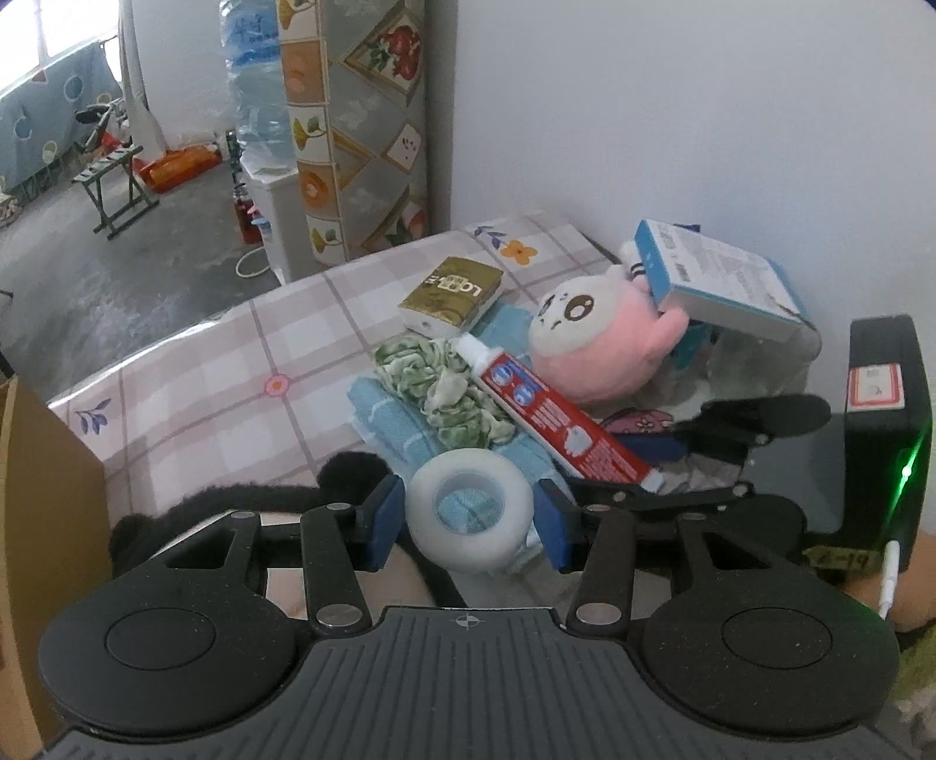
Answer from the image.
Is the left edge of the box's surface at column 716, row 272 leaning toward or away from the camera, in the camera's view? Toward the camera
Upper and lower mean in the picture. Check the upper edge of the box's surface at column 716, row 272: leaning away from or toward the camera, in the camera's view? Away from the camera
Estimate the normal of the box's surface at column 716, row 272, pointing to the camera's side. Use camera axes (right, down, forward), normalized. (0.13, -0.57, -0.81)
